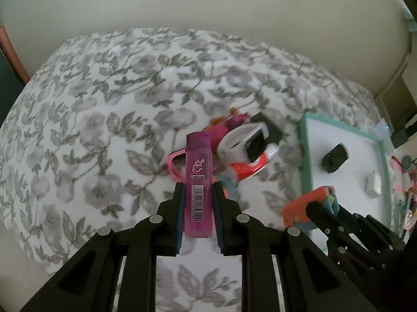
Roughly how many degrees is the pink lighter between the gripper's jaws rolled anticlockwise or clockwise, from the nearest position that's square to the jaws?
0 deg.
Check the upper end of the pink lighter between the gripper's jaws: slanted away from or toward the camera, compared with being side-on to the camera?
Away from the camera.
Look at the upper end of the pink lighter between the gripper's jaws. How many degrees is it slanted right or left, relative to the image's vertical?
0 deg.
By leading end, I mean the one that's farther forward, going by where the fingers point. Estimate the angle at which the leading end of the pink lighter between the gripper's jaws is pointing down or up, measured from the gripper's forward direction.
53 deg up.
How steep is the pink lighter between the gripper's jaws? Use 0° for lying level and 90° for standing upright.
4 deg.
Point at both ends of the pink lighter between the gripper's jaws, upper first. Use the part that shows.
x=198, y=131 and x=198, y=237
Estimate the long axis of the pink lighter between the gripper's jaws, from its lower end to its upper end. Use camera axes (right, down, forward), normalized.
(-0.02, -0.95, 0.30)
